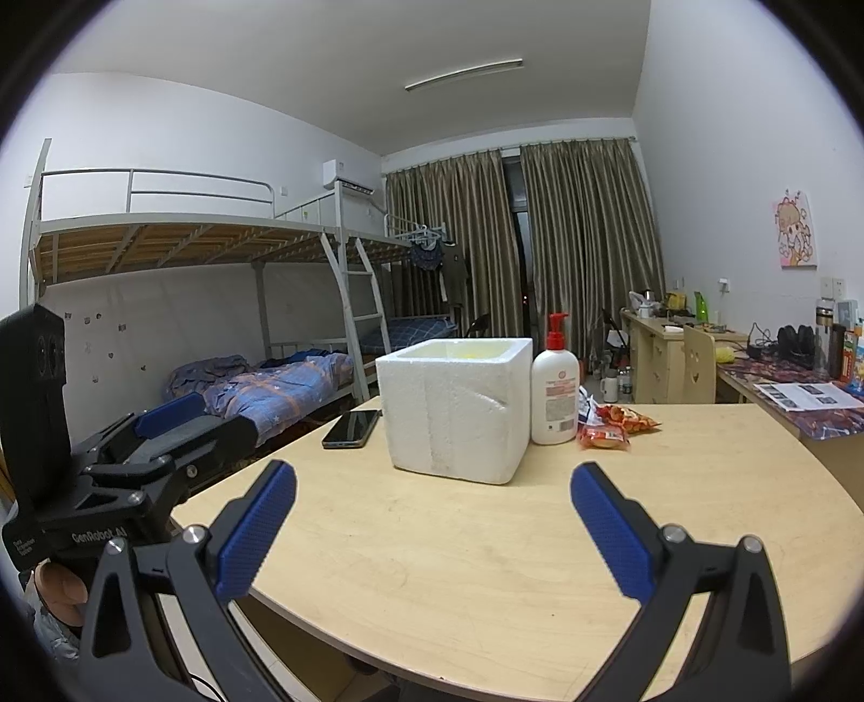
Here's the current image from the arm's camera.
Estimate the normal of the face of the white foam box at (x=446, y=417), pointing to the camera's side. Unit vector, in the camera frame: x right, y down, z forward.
[-0.43, 0.19, -0.88]
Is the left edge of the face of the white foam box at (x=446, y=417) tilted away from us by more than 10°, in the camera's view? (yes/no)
Yes.
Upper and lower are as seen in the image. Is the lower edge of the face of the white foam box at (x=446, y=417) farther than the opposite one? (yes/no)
Yes.
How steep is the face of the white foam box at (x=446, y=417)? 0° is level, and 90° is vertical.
90°.
